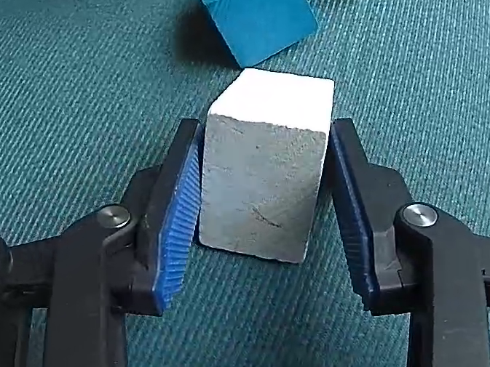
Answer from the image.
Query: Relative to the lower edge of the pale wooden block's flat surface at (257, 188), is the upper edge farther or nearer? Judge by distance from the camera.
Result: Nearer.
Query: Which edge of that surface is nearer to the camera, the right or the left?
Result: Right.
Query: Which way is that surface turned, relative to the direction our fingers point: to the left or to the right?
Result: Left.
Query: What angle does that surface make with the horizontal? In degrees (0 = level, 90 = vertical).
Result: 41°.
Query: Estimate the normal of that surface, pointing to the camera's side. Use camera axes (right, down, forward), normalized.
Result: (-0.20, 0.43, -0.88)
